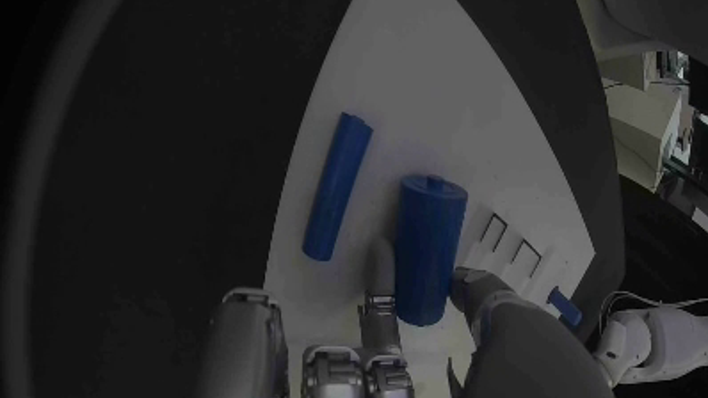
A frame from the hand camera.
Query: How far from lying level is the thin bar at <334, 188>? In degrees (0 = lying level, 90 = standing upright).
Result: 1°
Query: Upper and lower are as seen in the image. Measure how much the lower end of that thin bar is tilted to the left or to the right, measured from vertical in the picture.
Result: left by 17°
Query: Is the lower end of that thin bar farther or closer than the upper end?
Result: farther
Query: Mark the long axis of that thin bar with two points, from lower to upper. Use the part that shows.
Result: <314, 259> and <358, 117>
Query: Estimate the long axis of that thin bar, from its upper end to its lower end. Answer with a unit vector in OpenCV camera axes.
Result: (-0.36, 0.92, 0.14)
